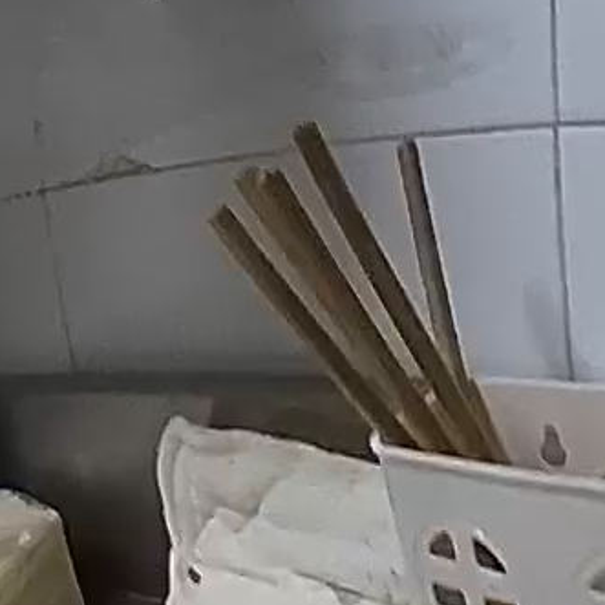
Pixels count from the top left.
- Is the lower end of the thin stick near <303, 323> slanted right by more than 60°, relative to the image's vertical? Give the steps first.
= Ends: lower <393, 434>; upper <215, 211>
Result: no
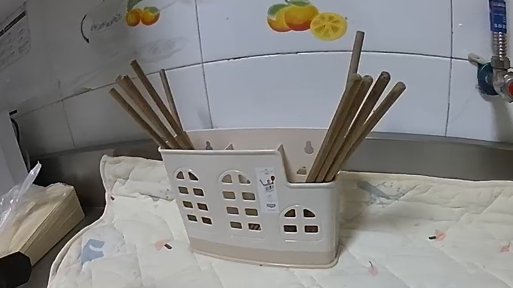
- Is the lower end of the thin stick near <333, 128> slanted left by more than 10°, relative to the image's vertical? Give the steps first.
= Ends: lower <308, 183>; upper <357, 73>
Result: yes
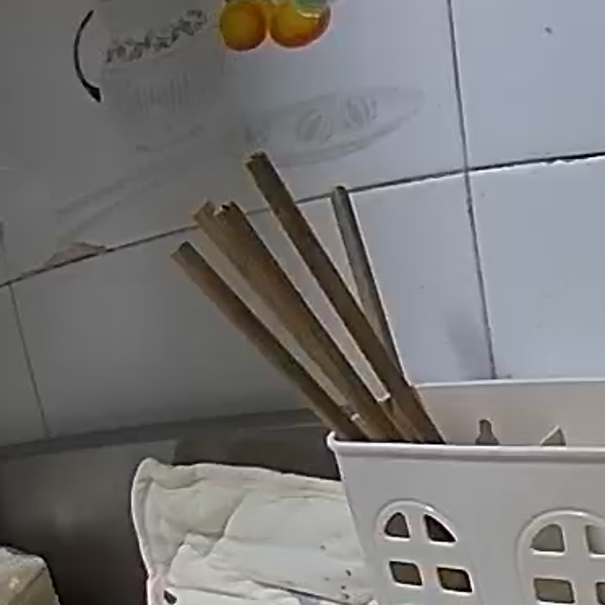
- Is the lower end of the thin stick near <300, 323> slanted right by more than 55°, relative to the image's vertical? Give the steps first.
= Ends: lower <393, 445>; upper <210, 202>
Result: no
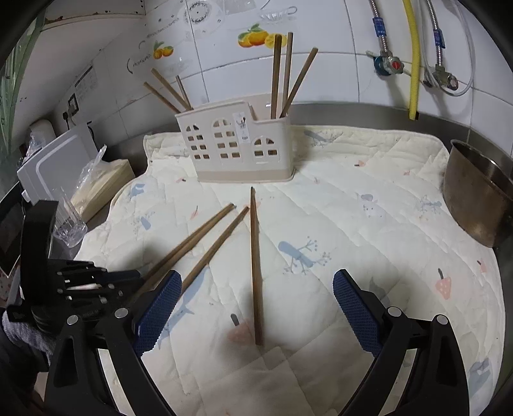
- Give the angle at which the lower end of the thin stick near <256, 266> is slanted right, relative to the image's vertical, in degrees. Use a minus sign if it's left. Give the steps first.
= Ends: lower <260, 345>; upper <252, 187>
Result: 3
